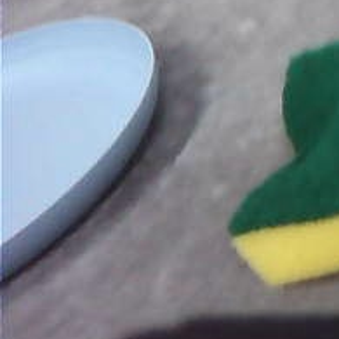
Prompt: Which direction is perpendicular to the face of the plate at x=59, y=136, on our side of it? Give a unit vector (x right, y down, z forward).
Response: x=-0.51, y=-0.68, z=-0.53

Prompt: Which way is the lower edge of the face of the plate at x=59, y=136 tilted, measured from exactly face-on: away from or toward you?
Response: Toward

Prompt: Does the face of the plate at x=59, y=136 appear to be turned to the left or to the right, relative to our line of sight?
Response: Left

